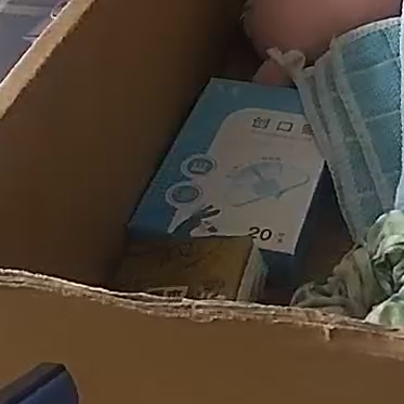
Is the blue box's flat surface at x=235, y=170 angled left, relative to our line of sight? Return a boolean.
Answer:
true
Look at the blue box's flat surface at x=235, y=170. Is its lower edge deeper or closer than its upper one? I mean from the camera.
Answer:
closer
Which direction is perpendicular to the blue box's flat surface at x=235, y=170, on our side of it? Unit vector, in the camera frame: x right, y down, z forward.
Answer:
x=-0.16, y=-0.73, z=-0.66
